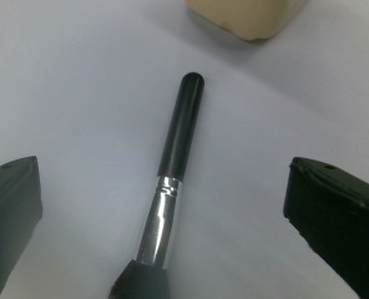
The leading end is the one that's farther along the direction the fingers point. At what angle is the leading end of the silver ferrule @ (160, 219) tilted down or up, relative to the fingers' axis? 52 degrees up
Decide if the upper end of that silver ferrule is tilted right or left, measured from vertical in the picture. right
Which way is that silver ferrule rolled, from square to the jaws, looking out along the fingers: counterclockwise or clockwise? clockwise
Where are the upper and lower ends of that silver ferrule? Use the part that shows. (171, 177) and (149, 264)
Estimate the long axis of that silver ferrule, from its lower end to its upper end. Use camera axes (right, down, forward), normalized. (0.23, -0.90, 0.37)
